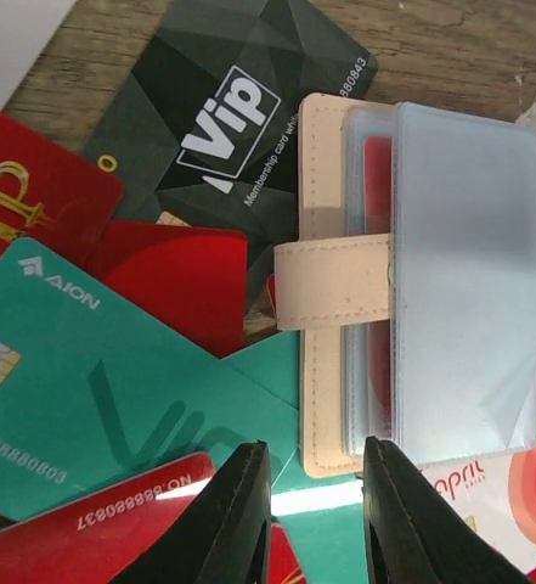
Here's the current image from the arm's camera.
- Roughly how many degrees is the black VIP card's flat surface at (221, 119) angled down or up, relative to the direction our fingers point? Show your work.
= Normal (right, down, forward): [0.28, 0.04, -0.96]
Fingers: [0.09, -0.41, 0.91]
Result: 22 degrees up
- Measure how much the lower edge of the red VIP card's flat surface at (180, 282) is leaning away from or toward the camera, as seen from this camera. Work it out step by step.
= Normal (right, down, forward): [0.28, 0.01, -0.96]
Result: 0 degrees
